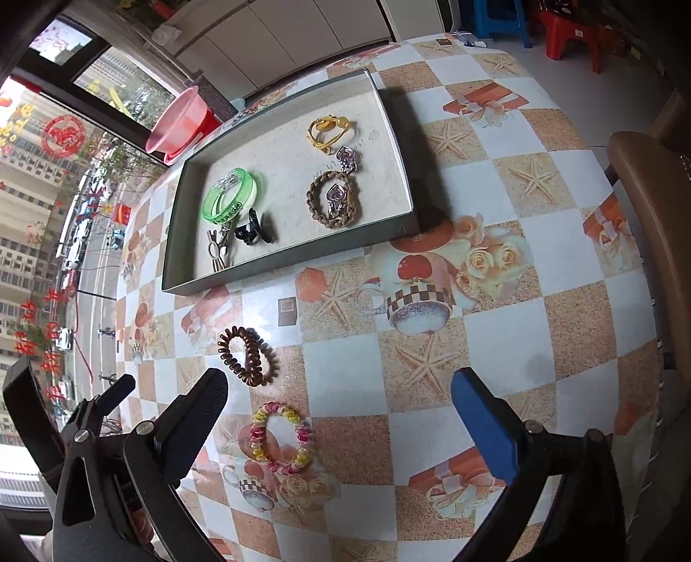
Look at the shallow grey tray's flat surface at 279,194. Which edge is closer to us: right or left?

Right.

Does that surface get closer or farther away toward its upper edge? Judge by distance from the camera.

Farther away.

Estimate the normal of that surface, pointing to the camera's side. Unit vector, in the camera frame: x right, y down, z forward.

x=-0.36, y=-0.23, z=-0.90

